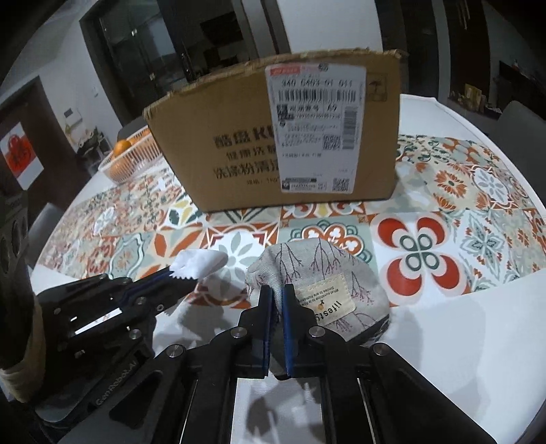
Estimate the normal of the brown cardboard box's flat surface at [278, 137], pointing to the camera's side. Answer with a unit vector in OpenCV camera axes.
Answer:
(-0.12, 0.75, -0.65)
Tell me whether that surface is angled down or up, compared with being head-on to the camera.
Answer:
down
